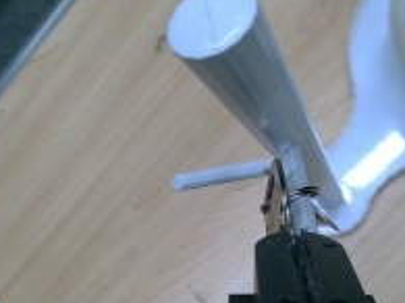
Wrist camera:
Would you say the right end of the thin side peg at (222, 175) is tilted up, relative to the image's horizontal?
Yes

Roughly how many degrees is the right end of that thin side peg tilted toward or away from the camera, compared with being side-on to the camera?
Away from the camera by 18 degrees

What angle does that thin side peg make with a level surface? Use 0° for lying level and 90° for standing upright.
33 degrees

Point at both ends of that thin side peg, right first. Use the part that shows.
(272, 166) and (173, 184)

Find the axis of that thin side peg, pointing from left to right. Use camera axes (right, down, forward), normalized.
[0.95, -0.16, 0.27]

